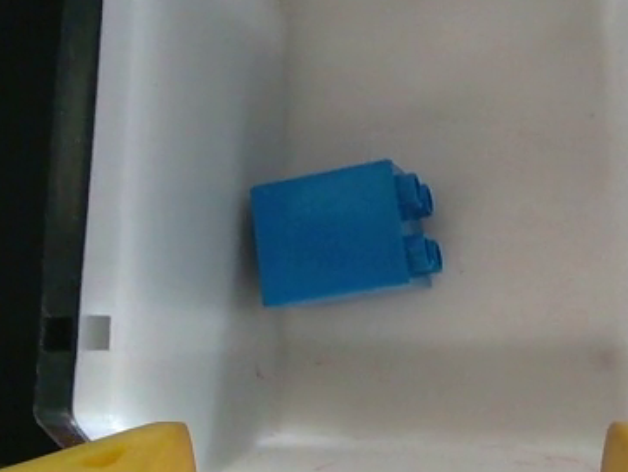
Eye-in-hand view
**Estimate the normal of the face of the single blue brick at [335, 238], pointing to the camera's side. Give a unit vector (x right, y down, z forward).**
x=-0.33, y=-0.13, z=-0.93

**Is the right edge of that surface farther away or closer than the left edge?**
Closer.

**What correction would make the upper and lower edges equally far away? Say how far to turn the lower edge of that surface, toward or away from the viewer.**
Turn it away from the viewer by 8 deg.

